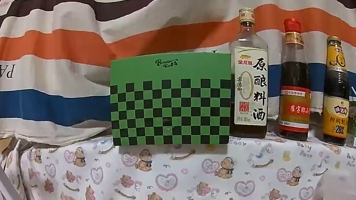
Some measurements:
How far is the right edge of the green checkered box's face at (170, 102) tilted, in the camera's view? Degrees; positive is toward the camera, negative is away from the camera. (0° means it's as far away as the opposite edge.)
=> 8
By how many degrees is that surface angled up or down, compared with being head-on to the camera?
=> 1° down
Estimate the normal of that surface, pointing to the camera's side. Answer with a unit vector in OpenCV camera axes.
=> (-0.10, 0.00, -1.00)
